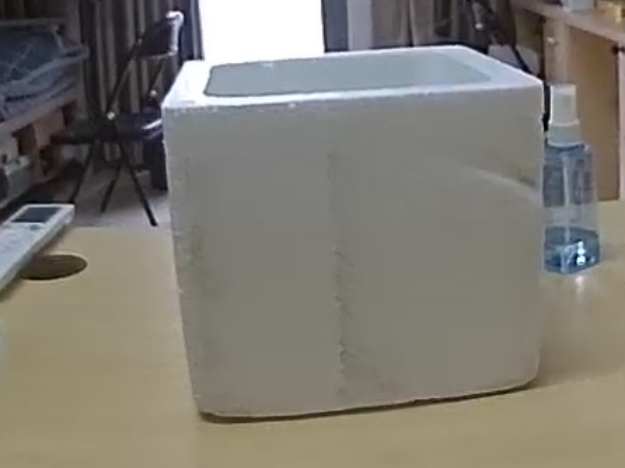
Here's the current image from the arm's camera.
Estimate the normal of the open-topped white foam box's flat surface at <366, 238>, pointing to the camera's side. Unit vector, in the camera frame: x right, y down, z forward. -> x=0.08, y=0.32, z=-0.94
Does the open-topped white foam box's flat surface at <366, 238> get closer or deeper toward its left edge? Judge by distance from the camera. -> Closer.
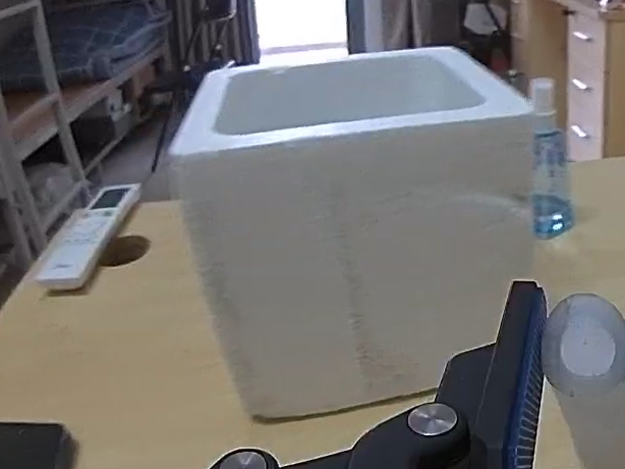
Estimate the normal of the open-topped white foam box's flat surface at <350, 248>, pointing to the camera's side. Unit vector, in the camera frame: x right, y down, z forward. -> x=0.06, y=0.46, z=-0.89
